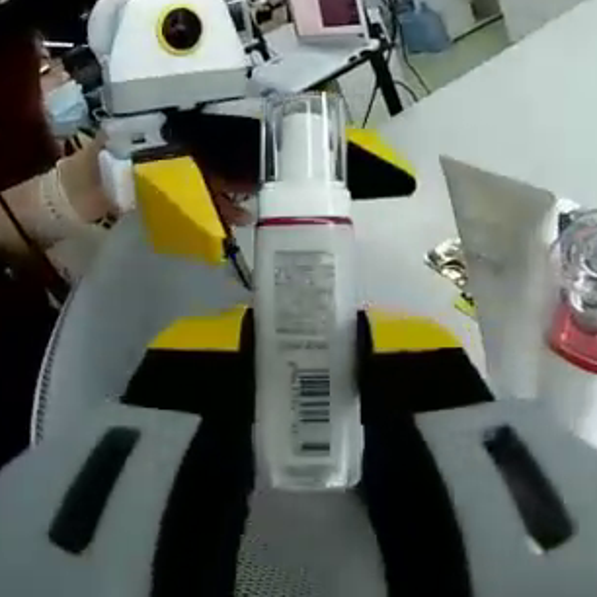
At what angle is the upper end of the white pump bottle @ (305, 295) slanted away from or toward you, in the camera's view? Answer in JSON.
{"direction": "toward", "degrees": 4}
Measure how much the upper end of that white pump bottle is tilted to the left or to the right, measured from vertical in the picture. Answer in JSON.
{"direction": "left", "degrees": 1}
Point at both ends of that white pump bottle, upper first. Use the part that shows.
(302, 94) and (310, 492)
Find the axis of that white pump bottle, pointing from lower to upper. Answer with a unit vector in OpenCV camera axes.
[-0.02, -1.00, -0.05]
